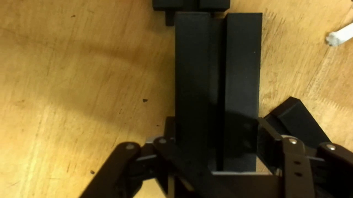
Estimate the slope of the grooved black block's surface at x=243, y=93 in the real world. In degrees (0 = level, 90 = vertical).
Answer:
7 deg
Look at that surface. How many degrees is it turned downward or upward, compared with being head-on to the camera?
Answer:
5 deg down
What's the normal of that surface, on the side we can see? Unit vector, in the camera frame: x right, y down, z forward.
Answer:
x=-0.02, y=0.11, z=-0.99
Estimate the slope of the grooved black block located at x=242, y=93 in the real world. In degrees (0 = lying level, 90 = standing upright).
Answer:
5 deg
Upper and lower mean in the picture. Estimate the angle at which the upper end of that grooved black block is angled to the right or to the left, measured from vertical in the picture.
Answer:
3 deg right
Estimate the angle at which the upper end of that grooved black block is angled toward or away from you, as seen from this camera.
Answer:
5 deg toward
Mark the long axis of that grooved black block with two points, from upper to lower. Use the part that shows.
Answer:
x=246, y=11 and x=238, y=172
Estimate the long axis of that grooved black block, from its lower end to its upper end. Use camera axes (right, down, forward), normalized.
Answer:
x=0.01, y=-0.99, z=-0.11
